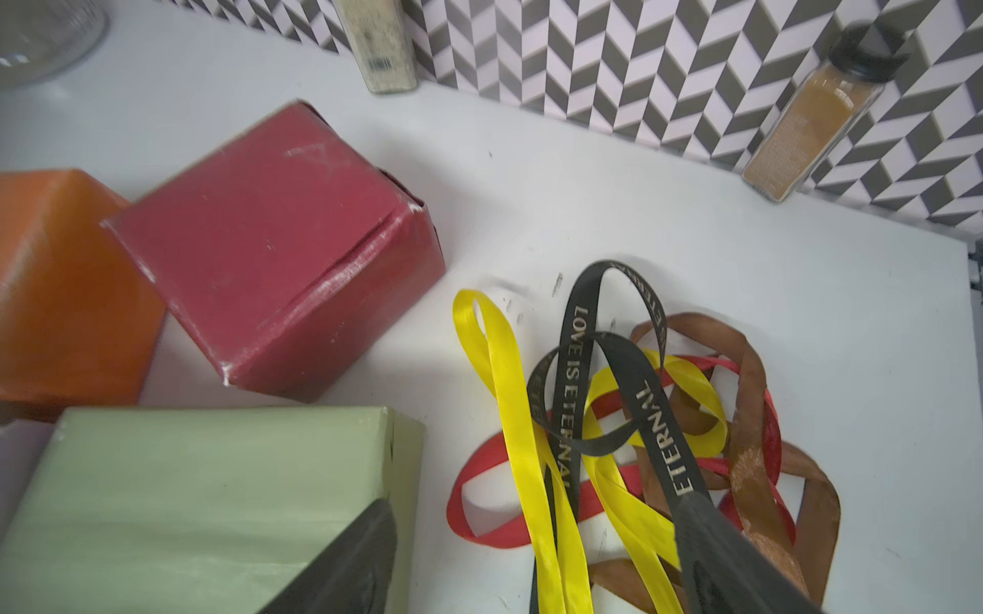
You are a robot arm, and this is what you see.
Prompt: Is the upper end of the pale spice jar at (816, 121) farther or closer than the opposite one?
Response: Closer

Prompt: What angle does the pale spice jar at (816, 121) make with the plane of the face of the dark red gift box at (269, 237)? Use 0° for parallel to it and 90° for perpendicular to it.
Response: 81°

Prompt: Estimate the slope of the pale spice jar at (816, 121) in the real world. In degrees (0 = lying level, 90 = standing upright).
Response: 84°

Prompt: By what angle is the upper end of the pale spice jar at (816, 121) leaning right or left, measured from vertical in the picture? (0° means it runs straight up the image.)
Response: Right by 40°

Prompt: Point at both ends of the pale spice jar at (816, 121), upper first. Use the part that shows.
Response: (893, 29) and (758, 191)

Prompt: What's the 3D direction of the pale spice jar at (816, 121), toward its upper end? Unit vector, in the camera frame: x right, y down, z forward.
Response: x=0.03, y=-0.53, z=-0.85

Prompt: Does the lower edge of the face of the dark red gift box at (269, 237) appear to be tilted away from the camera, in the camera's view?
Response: No

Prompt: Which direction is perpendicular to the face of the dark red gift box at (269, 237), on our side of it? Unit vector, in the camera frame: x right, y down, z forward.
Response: x=-0.02, y=-0.39, z=-0.92

